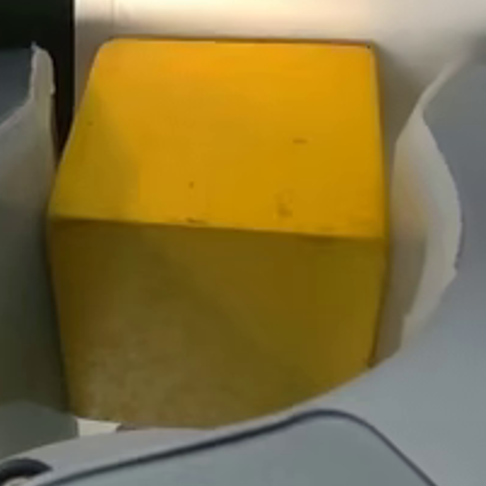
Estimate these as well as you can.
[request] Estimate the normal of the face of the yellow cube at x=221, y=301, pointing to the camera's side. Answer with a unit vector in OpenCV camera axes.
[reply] (-0.09, 0.61, -0.79)
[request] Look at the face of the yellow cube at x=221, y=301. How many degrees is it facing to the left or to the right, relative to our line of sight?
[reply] 8 degrees left
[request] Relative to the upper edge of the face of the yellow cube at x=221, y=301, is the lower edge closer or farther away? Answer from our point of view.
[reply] farther away
